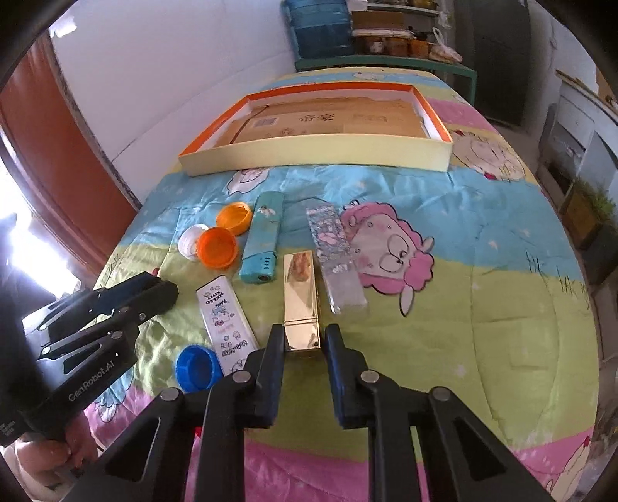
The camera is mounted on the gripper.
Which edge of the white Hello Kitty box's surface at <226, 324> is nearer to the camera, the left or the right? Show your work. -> Normal (right, down, forward): x=-0.18, y=-0.61, z=-0.77
Result: Right
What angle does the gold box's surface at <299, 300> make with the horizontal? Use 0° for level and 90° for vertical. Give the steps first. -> Normal (right, down, forward): x=-0.10, y=-0.67, z=-0.74
Up: x=-0.16, y=-0.60, z=-0.79
Result: 6°
